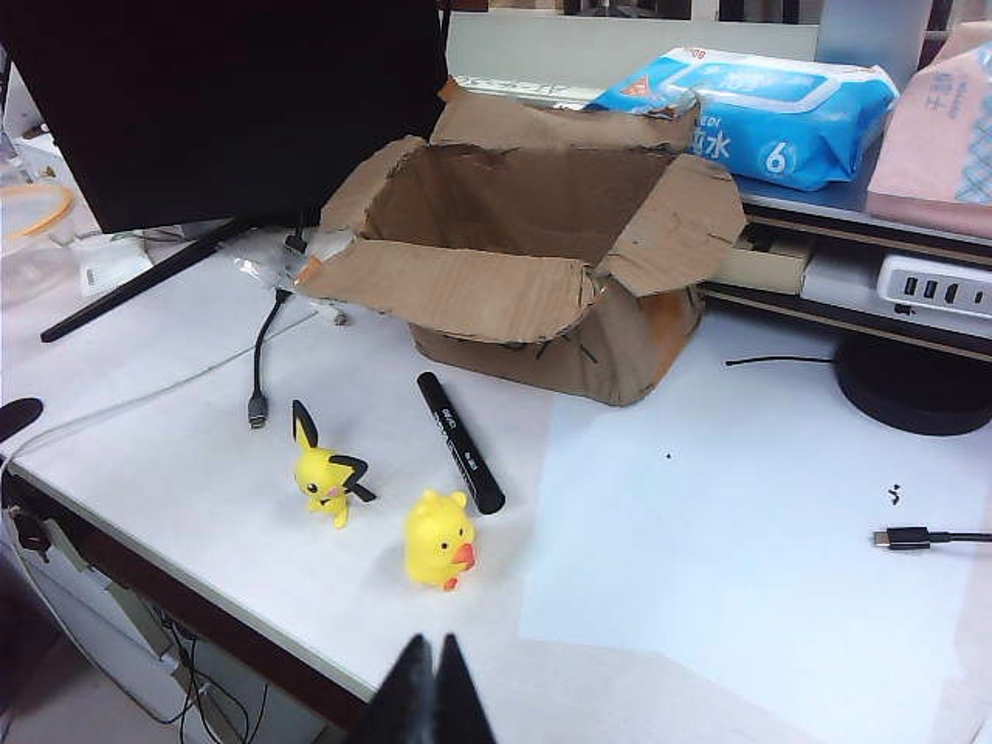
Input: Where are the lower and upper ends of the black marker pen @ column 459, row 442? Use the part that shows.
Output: column 494, row 512 and column 424, row 373
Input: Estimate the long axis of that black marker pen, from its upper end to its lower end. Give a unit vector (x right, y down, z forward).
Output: [0.35, 0.54, -0.76]
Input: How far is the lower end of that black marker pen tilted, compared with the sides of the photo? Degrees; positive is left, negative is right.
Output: -27
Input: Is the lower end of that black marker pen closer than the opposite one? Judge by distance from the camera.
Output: yes
